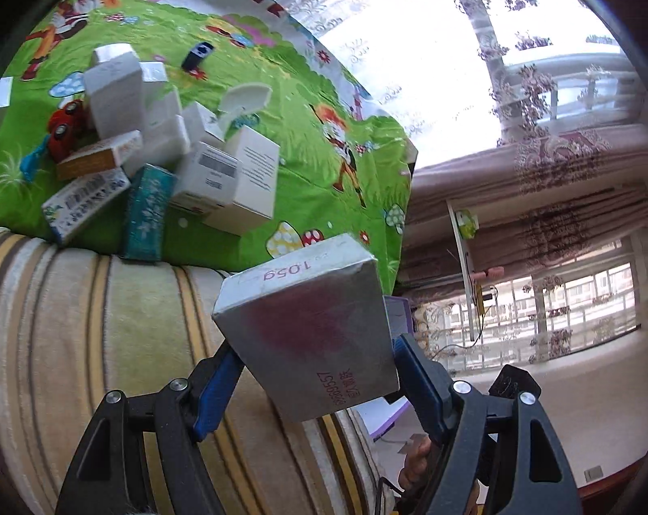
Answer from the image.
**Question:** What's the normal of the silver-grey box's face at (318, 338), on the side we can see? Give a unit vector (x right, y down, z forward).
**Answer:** x=0.18, y=0.31, z=-0.93

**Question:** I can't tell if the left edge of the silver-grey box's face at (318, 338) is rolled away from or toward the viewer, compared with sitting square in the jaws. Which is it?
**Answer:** toward

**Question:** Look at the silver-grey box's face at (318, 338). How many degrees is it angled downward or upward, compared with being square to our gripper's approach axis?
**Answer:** down by 6°

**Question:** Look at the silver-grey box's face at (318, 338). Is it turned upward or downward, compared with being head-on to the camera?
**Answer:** down

